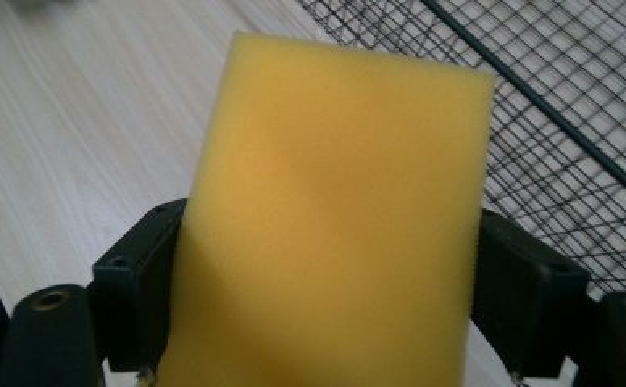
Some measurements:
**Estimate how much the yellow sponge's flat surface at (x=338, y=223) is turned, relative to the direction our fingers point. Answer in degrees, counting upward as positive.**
22

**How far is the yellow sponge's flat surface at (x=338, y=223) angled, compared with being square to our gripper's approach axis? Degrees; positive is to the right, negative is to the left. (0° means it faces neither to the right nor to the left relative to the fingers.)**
-3

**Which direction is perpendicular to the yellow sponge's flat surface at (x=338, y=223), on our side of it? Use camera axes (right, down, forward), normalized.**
x=0.05, y=-0.09, z=-1.00

